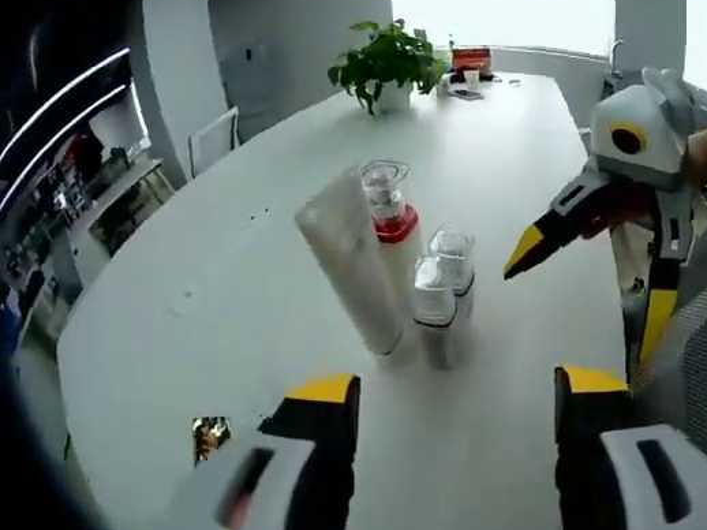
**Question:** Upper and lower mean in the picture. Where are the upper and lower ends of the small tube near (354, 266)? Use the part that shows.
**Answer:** (323, 176) and (391, 352)

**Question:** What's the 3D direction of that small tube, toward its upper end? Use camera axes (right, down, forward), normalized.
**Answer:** (-0.28, -0.73, -0.62)

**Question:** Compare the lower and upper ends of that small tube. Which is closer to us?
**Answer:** upper

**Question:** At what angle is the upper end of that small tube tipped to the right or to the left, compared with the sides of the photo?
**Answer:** left by 21°

